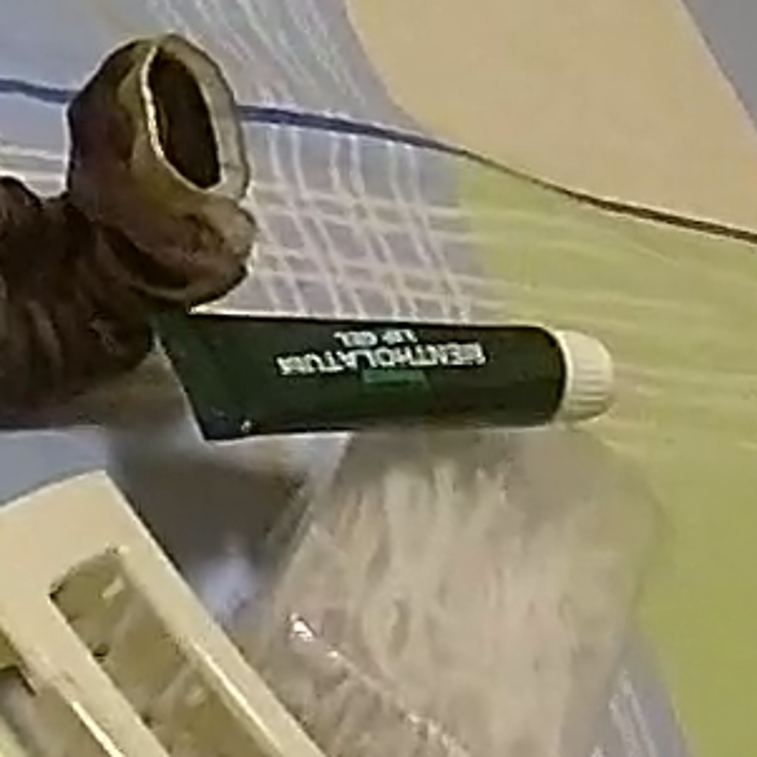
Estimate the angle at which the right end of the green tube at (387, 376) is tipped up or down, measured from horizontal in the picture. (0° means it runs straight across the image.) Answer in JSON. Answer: {"direction": "down", "degrees": 1}
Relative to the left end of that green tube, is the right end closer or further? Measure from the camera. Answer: Further.
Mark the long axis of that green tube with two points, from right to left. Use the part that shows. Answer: (612, 380) and (159, 374)
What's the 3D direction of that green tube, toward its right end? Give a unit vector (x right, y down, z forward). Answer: [0.86, 0.00, 0.52]
